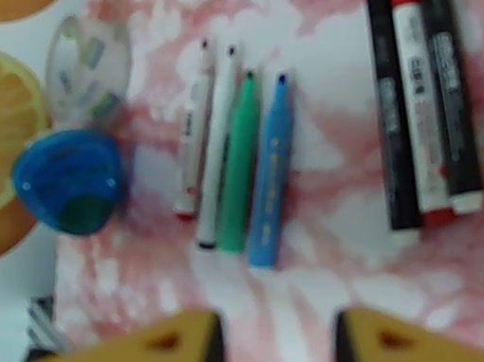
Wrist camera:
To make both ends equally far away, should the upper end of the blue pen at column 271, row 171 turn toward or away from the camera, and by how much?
Turn it 5° away from the camera.
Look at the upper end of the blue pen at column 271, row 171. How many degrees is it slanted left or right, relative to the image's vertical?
7° right.
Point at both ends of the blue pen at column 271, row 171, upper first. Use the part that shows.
column 284, row 74 and column 259, row 267
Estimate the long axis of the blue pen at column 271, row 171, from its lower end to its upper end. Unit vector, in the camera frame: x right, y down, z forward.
x=0.12, y=-0.99, z=-0.11
